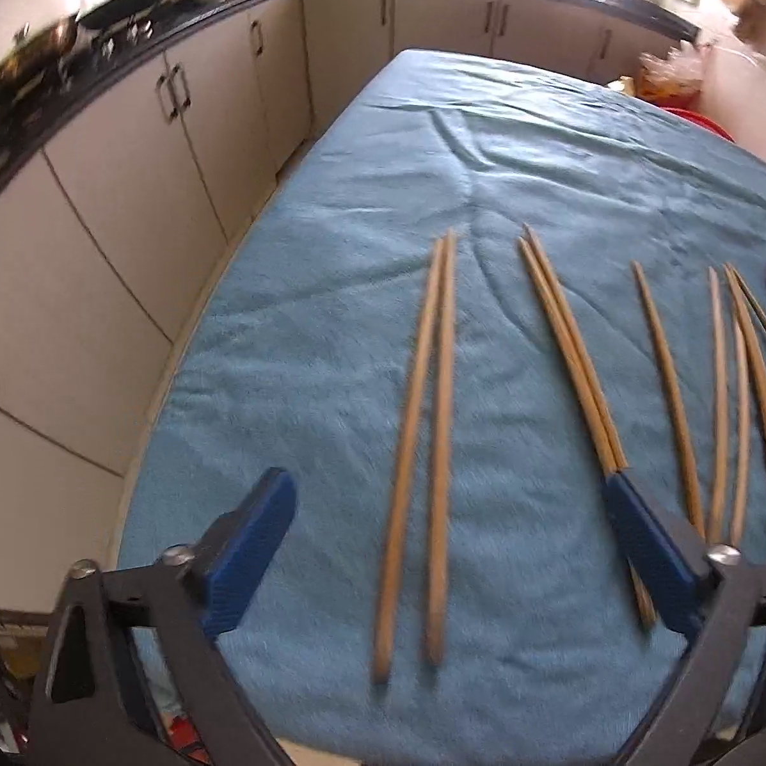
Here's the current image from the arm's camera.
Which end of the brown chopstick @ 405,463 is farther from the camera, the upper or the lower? Upper
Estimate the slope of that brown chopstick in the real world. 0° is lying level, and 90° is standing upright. 0 degrees
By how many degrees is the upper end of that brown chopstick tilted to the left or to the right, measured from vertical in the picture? 8 degrees right
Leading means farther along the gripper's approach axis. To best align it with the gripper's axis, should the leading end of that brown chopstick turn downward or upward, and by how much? Turn it 45 degrees down
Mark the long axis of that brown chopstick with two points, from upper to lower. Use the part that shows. 440,239 and 378,683
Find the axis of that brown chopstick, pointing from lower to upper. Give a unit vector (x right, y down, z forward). (0.18, -0.89, 0.42)
